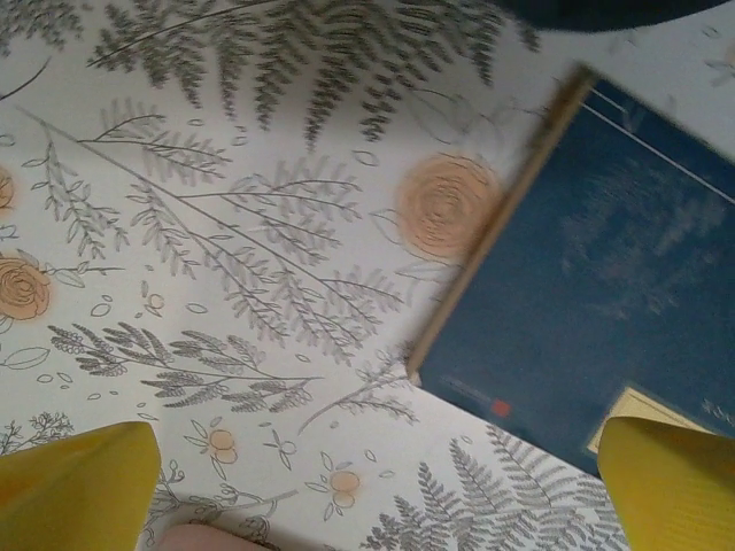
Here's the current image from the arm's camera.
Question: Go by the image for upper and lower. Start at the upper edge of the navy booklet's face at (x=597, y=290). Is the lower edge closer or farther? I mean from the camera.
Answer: Farther.

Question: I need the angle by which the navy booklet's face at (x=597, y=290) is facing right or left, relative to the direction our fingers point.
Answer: Right by 1°.

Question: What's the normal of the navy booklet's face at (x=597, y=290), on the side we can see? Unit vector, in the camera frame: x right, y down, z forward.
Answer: x=0.00, y=0.24, z=-0.97

